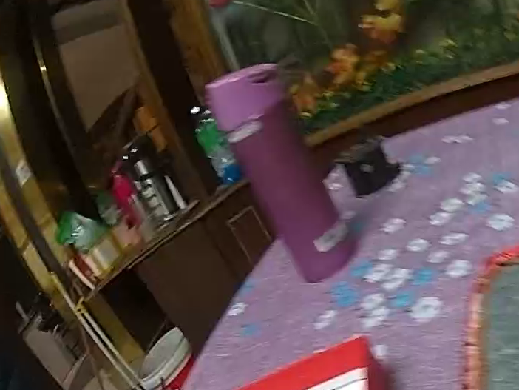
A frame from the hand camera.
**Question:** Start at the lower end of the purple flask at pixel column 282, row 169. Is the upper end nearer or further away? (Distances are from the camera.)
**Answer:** Nearer.

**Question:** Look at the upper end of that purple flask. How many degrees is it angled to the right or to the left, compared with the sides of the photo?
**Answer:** Left by 24 degrees.

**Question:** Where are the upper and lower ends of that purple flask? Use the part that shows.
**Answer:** column 240, row 64 and column 333, row 274

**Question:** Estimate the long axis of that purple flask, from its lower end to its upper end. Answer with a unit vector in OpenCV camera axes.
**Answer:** [-0.48, -0.86, -0.17]

